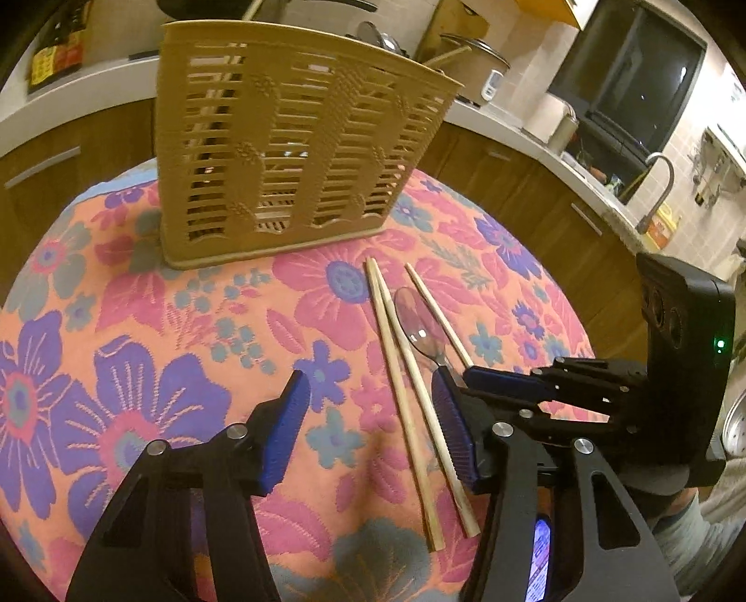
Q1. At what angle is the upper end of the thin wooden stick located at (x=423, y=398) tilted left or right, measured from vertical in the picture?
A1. 20 degrees left

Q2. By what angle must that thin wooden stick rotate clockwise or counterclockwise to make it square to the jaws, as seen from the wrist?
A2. turn it 23 degrees clockwise

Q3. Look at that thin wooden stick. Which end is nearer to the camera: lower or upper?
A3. lower

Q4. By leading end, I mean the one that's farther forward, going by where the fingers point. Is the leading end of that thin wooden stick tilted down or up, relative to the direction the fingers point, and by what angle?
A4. 43 degrees up

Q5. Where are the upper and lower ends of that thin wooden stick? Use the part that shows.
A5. (x=371, y=258) and (x=472, y=536)

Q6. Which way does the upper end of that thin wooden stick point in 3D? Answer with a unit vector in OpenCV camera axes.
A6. x=-0.29, y=-0.81, z=0.50

